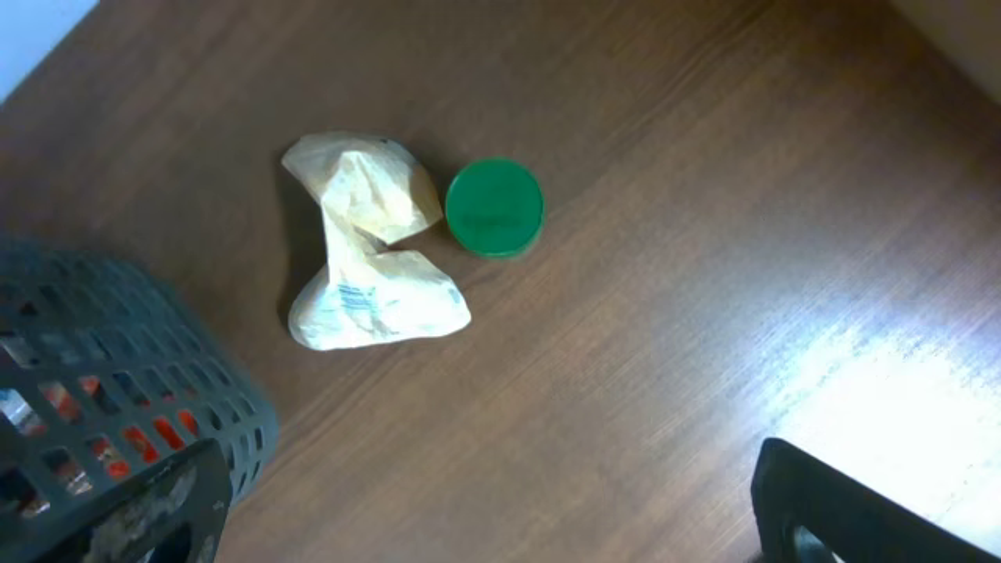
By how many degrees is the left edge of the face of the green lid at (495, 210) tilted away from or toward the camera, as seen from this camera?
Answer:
3 degrees away from the camera
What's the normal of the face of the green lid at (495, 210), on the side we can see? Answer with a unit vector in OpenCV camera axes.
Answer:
(-0.04, 0.00, -1.00)
